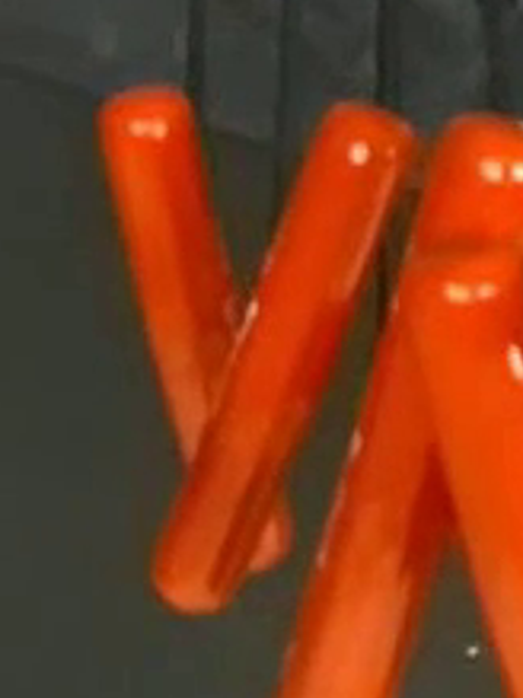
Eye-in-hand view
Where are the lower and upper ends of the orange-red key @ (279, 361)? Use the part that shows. (182, 609) and (378, 109)
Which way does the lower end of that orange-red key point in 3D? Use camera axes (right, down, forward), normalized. [-0.32, 0.83, 0.45]
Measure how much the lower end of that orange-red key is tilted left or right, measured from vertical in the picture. 21° left.
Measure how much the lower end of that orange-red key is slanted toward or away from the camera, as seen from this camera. 28° away from the camera.
